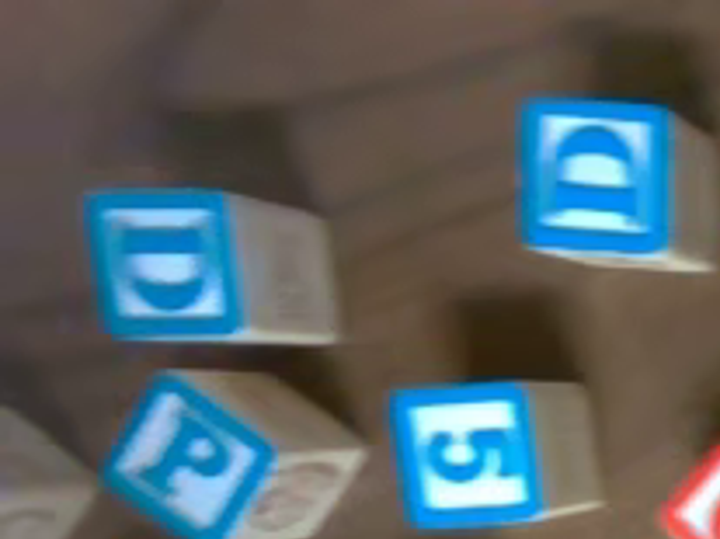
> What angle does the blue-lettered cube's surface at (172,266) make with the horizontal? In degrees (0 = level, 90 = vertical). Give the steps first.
Normal (right, down, forward): [-0.55, -0.05, -0.83]
Up: [-0.55, -0.07, -0.83]
Result: 1°
